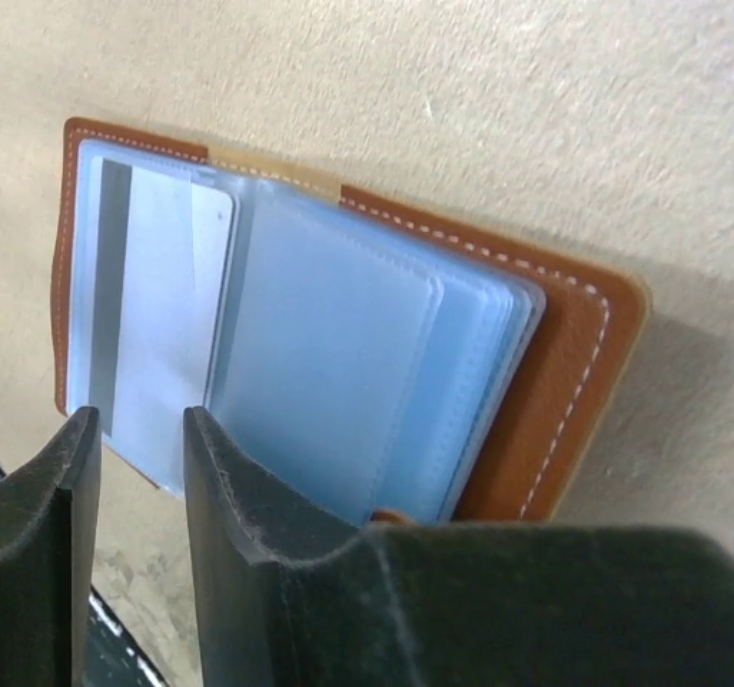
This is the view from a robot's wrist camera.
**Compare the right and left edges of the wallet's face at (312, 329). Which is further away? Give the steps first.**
Normal (right, down, forward): [-0.58, 0.13, -0.80]
Result: Left.

